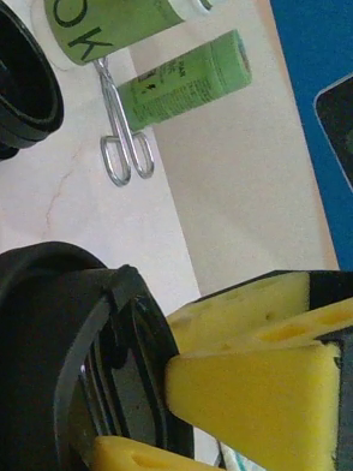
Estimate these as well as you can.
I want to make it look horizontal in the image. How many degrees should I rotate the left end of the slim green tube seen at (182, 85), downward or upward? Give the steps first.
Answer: Ends: left (124, 109); right (247, 57)
Result: Turn it 23° up.
